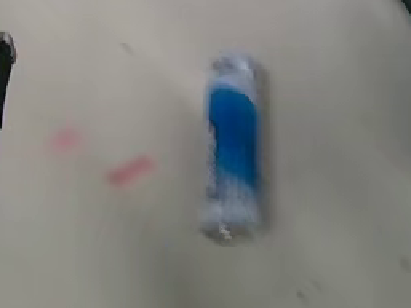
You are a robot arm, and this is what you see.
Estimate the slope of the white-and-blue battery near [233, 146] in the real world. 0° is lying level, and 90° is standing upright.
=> 3 degrees
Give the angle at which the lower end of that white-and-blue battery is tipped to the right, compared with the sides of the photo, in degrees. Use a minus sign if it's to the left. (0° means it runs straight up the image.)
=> -1
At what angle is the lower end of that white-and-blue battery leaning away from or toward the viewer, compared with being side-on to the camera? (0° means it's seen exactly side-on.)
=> toward the viewer by 31 degrees
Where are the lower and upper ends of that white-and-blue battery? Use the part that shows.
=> [232, 242] and [234, 54]
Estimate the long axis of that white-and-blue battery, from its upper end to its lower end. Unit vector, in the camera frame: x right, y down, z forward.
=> x=-0.04, y=0.87, z=-0.49
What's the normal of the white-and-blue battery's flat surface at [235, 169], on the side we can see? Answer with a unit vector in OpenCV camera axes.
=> x=0.05, y=-0.48, z=-0.87
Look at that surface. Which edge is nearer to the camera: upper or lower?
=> the lower edge
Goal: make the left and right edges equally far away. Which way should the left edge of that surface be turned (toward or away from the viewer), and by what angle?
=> turn it away from the viewer by 6 degrees
